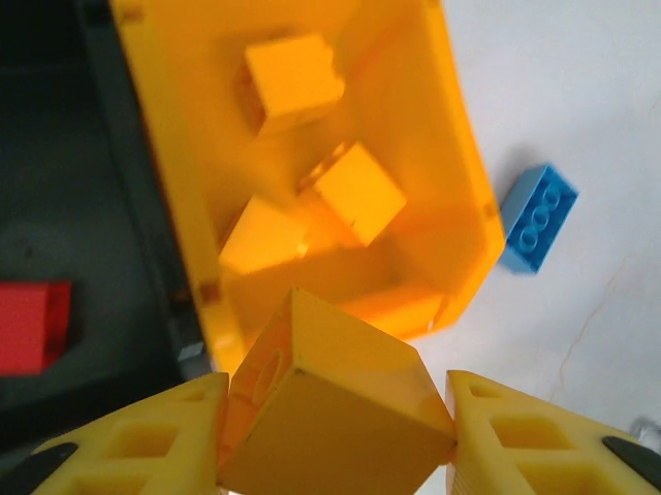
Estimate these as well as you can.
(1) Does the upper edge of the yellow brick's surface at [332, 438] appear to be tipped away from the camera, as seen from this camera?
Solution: Nope
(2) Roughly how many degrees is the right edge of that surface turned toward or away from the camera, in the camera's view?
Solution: Away by 8°
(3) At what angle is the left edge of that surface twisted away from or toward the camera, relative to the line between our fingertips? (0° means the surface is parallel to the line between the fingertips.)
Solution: Toward by 6°
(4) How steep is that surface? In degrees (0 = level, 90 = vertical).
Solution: 28°
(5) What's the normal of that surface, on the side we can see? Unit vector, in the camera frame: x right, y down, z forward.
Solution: (0.09, 0.38, -0.92)
